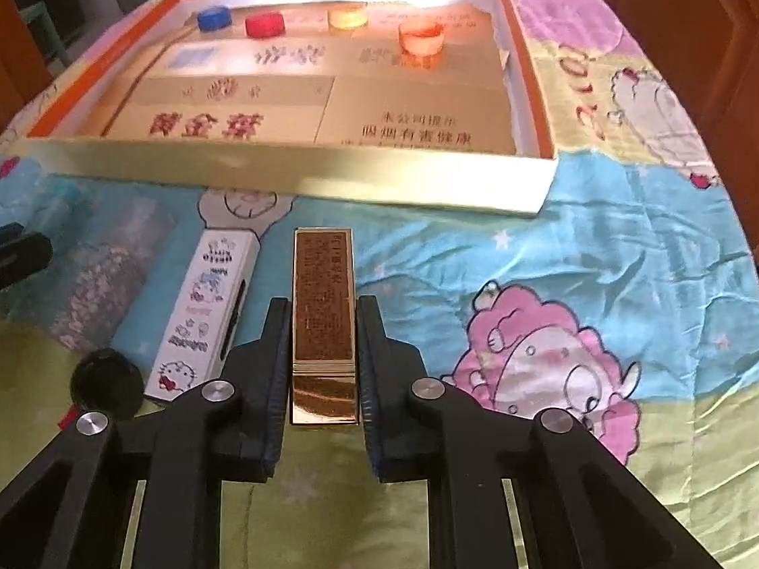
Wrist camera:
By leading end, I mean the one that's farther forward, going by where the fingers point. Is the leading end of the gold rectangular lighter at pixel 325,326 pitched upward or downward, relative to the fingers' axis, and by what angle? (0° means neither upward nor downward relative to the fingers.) up by 36 degrees
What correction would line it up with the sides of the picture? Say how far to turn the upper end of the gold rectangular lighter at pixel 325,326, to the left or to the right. turn it left by 1 degree
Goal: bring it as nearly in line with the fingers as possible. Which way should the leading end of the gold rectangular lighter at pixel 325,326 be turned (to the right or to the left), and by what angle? turn it left by 1 degree
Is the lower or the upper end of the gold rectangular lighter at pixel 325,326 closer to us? lower
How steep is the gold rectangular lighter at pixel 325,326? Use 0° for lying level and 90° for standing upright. 1 degree
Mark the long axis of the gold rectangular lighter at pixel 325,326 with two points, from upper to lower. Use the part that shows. 327,228 and 324,424
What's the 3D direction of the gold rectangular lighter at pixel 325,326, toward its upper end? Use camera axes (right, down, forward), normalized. (-0.06, -0.88, 0.47)
